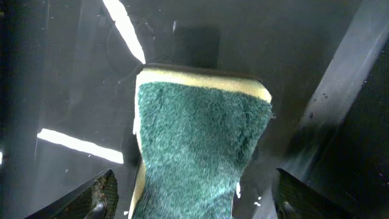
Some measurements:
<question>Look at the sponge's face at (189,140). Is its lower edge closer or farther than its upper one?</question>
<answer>farther</answer>
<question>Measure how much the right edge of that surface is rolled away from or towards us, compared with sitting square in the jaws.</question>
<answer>1° towards</answer>
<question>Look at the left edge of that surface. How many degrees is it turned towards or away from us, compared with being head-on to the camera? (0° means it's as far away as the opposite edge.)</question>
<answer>2° away</answer>
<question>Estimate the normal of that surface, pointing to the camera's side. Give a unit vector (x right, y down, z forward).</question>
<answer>x=-0.02, y=0.32, z=-0.95</answer>
